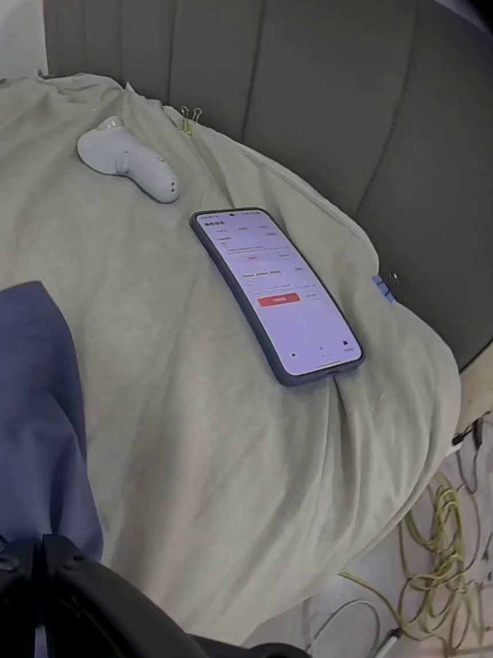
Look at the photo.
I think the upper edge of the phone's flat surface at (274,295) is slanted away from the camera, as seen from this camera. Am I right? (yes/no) yes
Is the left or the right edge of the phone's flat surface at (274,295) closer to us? left
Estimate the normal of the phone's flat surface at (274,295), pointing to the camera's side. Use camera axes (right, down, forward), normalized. (0.30, -0.59, -0.75)
